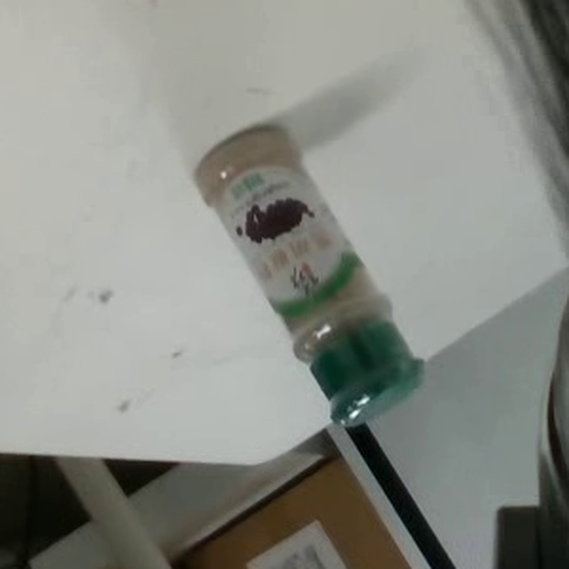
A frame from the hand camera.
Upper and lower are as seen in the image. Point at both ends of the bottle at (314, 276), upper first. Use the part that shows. (233, 137) and (390, 407)
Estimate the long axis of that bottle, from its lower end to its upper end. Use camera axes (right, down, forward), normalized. x=-0.46, y=-0.83, z=0.30
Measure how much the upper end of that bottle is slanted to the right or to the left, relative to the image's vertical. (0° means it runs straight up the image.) Left by 30 degrees
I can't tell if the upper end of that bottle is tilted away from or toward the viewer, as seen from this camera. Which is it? Away
